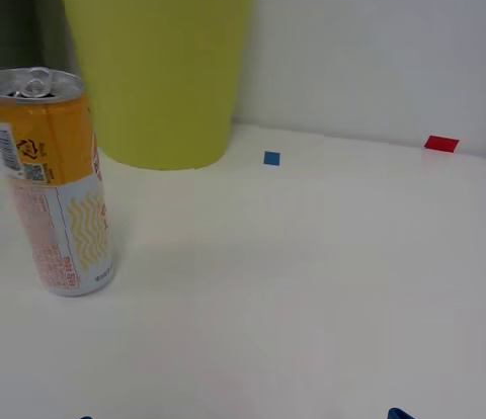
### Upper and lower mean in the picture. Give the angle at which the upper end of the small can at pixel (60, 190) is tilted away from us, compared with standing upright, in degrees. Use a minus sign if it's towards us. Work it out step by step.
Ends: upper (38, 68); lower (79, 295)
Axis, lower to upper (right, down, forward): x=0.16, y=-0.84, z=-0.52
Up: x=0.11, y=-0.86, z=-0.49
Result: -3

